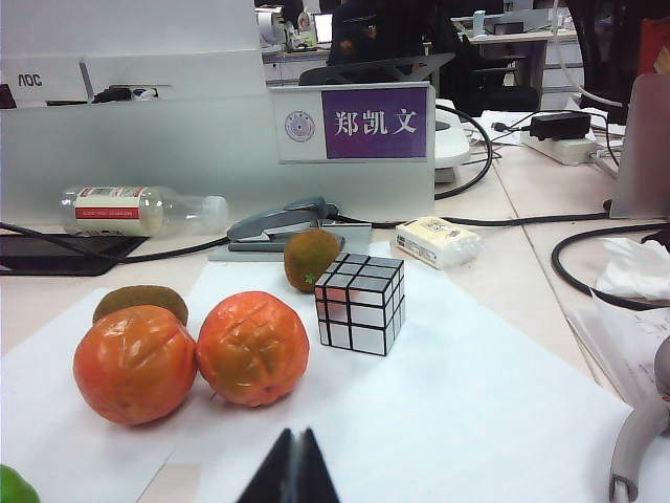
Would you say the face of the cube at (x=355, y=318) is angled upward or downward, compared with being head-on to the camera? downward
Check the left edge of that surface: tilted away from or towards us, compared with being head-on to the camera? away from us
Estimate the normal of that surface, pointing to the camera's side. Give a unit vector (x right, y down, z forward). [-0.38, 0.41, -0.83]
